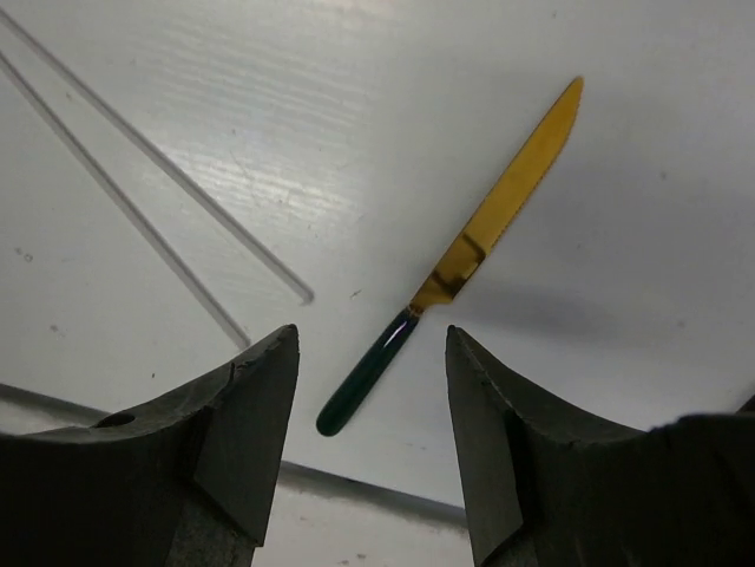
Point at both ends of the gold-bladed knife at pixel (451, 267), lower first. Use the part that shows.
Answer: (321, 432) and (594, 86)
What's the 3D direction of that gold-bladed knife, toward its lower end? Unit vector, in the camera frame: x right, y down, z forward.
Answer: [-0.56, 0.76, 0.33]
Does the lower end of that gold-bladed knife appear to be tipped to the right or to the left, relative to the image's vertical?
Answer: left
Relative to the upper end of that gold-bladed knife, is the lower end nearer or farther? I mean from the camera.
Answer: farther
